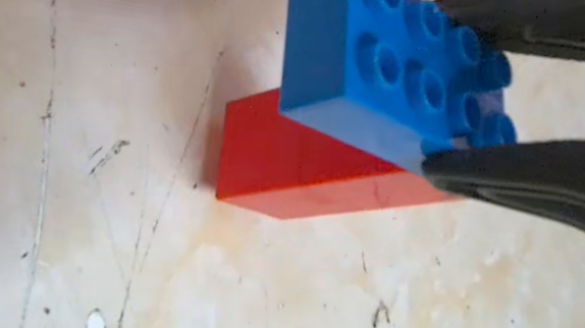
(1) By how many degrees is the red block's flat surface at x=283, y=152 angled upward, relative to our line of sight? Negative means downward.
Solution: 11
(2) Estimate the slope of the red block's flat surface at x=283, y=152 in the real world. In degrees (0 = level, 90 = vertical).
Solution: 88°
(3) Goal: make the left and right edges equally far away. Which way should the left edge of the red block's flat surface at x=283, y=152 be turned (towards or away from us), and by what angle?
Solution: turn it 45° towards us
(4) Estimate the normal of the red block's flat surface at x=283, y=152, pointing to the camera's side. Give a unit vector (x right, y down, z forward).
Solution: x=-0.69, y=-0.13, z=-0.71
